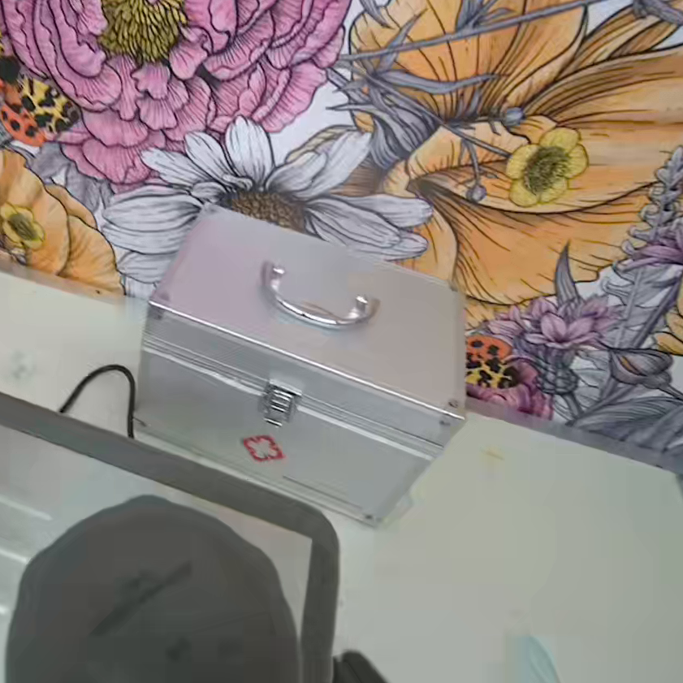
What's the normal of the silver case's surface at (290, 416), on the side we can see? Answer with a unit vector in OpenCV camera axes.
(-0.11, 0.61, -0.79)
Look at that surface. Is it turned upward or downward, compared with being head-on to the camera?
Down
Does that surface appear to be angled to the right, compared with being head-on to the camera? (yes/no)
No
